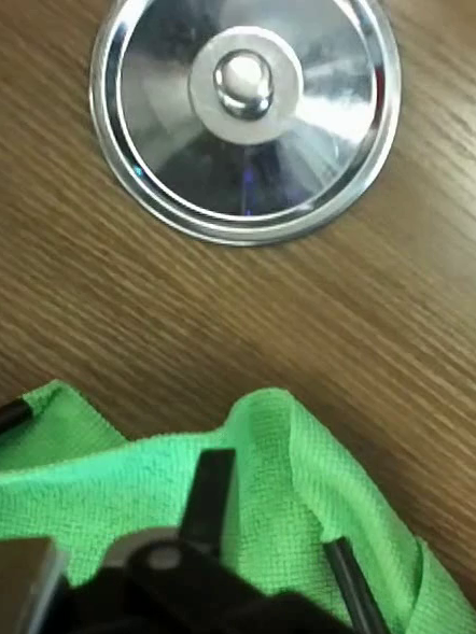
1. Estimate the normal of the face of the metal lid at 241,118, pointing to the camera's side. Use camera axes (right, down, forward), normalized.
x=-0.11, y=0.02, z=-0.99
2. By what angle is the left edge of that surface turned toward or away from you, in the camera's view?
6 degrees away from me
